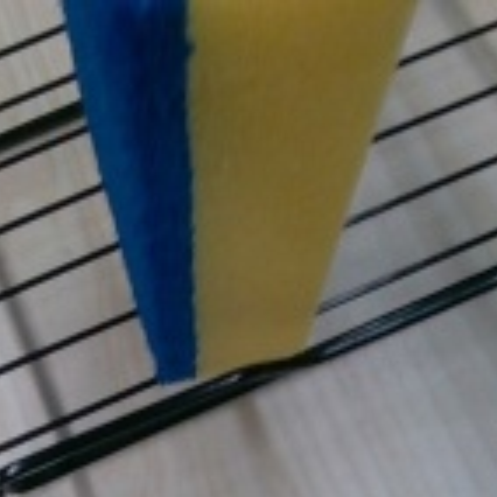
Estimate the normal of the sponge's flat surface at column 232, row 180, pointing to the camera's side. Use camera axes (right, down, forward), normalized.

(0.30, 0.82, -0.48)

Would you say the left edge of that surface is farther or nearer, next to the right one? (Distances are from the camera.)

nearer

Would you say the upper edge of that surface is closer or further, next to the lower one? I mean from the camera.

closer

